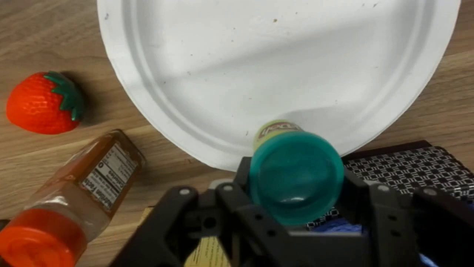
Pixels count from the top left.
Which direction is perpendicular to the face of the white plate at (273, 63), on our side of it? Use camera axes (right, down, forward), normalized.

[-0.07, 0.47, -0.88]

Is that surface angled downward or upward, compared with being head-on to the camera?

downward

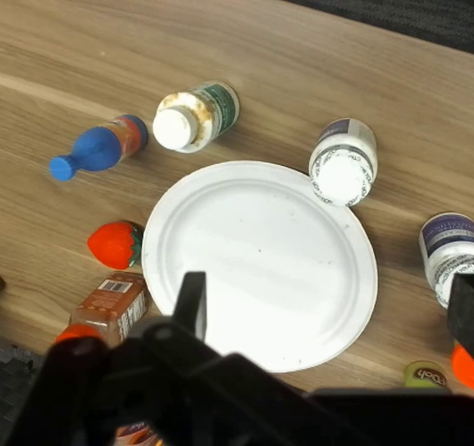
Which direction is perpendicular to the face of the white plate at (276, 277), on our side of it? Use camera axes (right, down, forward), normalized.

[-0.25, 0.41, -0.87]

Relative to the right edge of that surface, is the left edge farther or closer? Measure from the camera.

farther

